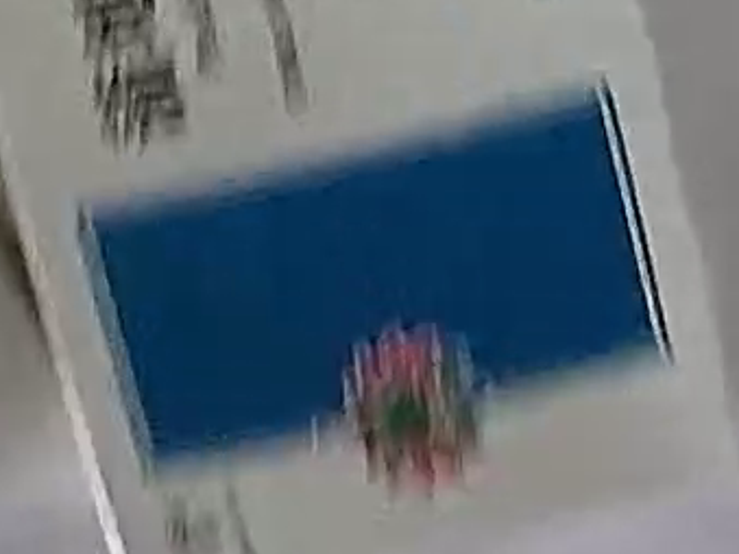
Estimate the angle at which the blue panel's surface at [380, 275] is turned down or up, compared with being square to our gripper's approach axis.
Up by 20 degrees

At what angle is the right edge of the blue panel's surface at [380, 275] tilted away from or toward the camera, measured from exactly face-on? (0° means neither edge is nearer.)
Toward by 1 degree

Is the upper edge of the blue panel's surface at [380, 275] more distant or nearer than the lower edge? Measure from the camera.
Nearer

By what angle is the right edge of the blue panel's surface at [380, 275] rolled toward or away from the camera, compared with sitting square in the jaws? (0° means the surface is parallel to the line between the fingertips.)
Toward by 3 degrees

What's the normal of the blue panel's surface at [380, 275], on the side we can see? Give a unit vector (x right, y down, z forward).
x=-0.03, y=0.24, z=-0.97

